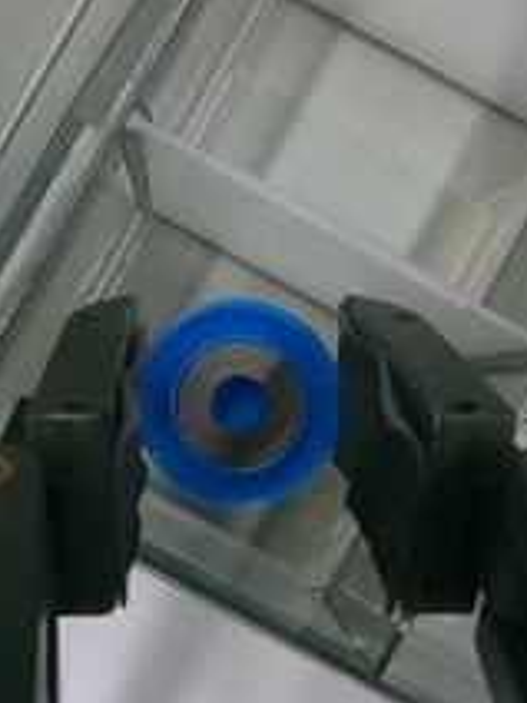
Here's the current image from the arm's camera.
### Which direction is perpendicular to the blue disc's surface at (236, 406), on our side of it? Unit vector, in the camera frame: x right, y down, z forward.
[0.11, 0.05, -0.99]

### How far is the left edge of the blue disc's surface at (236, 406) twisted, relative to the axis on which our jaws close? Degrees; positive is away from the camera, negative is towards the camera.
0

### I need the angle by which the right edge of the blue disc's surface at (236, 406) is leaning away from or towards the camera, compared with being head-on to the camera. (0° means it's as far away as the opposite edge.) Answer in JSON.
{"direction": "away", "degrees": 4}

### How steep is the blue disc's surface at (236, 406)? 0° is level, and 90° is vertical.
7°

